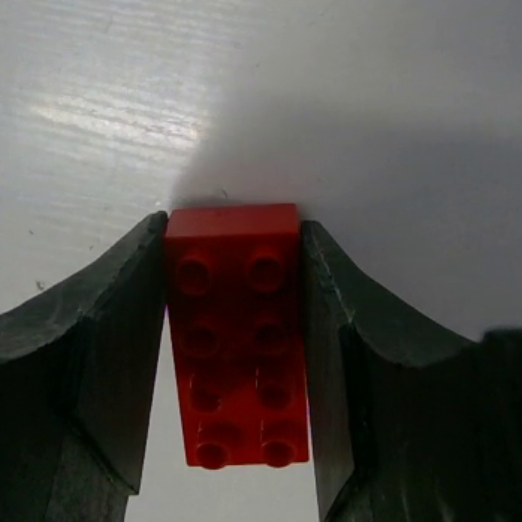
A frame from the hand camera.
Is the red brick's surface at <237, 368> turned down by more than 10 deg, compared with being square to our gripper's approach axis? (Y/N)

N

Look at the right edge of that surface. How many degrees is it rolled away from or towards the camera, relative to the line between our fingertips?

2 deg towards the camera.

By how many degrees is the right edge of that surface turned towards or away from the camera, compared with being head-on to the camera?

6 deg towards the camera.

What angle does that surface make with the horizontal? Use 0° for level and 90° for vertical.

7 deg.

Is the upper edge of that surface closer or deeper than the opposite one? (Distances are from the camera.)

Closer.

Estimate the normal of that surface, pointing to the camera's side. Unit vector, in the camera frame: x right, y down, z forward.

x=-0.05, y=0.45, z=-0.89

